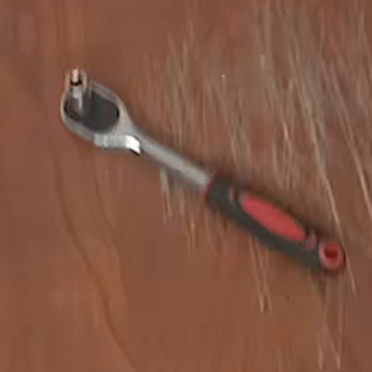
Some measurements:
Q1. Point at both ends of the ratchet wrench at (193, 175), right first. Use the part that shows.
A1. (344, 267) and (58, 93)

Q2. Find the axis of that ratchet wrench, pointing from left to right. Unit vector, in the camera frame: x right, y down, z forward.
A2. (0.82, 0.47, -0.33)

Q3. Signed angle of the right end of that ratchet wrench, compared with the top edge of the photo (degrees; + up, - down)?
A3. -31

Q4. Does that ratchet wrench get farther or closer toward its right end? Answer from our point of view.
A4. Closer.

